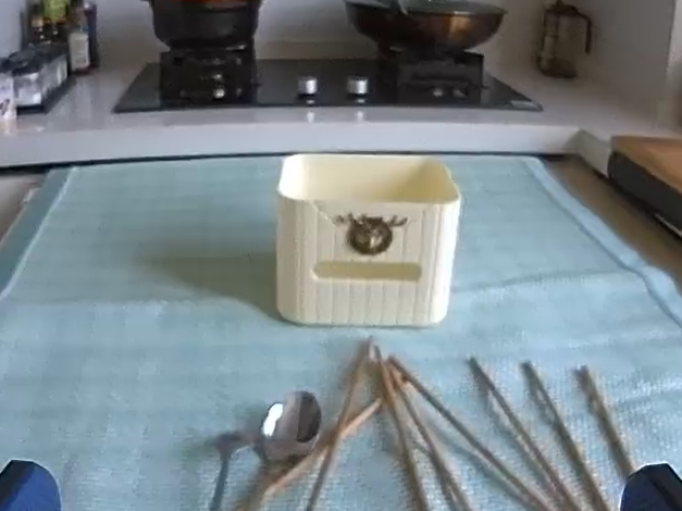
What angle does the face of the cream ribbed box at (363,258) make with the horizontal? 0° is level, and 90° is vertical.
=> 90°.
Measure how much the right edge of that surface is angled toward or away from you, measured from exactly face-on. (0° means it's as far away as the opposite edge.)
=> 3° away.
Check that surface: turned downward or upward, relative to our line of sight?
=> Down.
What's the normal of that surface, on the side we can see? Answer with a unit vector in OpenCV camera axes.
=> [0.01, 0.46, -0.89]
